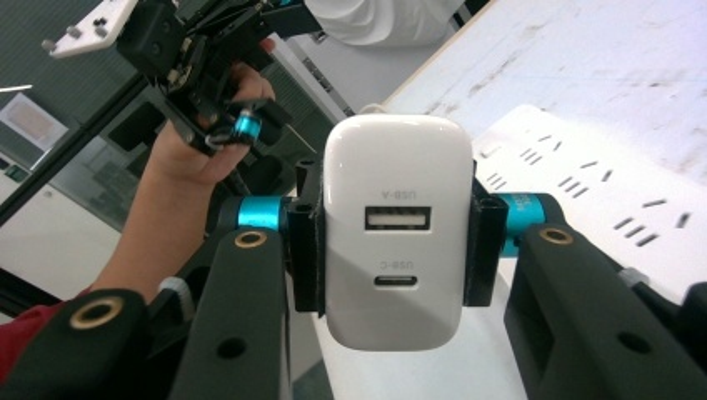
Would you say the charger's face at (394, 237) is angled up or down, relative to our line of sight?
down
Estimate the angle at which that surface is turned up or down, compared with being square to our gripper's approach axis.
8 degrees up
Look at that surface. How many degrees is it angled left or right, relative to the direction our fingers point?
2 degrees left
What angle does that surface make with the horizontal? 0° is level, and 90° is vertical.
71 degrees
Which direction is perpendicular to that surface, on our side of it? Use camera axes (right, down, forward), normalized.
(-0.04, 0.17, -0.98)
